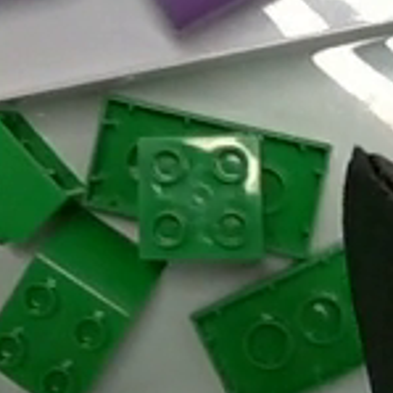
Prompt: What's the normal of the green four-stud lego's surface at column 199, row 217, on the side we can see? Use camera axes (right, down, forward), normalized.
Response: (-0.07, -0.04, -1.00)

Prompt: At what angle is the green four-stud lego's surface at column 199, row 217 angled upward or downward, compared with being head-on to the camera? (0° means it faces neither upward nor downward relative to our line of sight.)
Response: upward by 1°

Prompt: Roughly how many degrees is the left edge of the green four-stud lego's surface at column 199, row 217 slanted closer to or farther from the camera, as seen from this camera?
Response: farther from the camera by 4°

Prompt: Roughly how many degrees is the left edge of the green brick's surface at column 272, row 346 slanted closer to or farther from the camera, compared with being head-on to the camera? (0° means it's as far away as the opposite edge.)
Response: farther from the camera by 2°

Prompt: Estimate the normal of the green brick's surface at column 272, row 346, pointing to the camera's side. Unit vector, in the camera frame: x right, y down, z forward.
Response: (-0.11, 0.06, -0.99)

